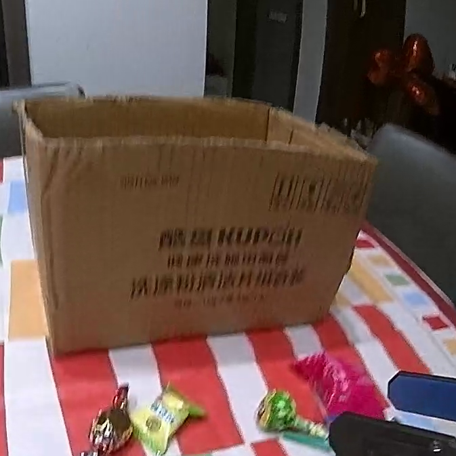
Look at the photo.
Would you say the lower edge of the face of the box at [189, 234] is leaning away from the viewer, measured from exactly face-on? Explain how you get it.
Normal (right, down, forward): x=0.42, y=0.48, z=-0.77
Result: Yes.

